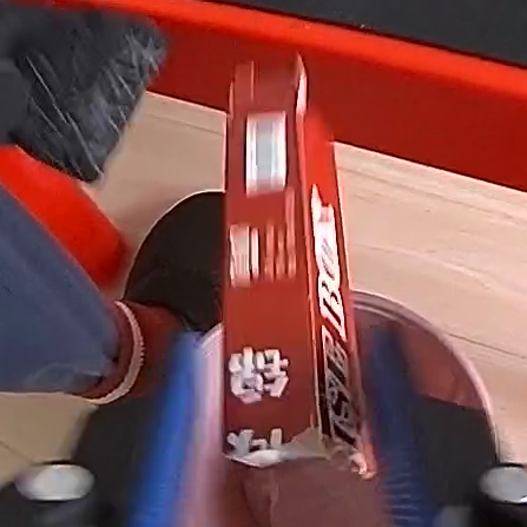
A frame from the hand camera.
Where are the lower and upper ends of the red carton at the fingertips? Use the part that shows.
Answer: column 296, row 479 and column 273, row 62
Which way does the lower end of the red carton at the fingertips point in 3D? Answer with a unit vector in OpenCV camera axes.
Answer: [0.04, 0.89, -0.46]
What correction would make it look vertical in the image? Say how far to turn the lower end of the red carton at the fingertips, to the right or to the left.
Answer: Turn it 3° left
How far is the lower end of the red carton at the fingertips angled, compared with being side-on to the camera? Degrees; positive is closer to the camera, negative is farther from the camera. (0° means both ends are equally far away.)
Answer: 29
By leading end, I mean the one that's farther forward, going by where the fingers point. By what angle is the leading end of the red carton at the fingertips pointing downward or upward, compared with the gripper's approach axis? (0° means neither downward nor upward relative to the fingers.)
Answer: 40° up
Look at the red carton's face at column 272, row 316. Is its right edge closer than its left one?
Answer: Yes
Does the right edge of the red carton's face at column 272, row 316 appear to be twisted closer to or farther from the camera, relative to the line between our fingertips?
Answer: Closer
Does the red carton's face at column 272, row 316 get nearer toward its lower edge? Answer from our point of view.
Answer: Yes
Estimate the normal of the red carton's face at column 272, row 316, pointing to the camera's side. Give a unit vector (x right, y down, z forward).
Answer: [-0.28, -0.44, -0.85]
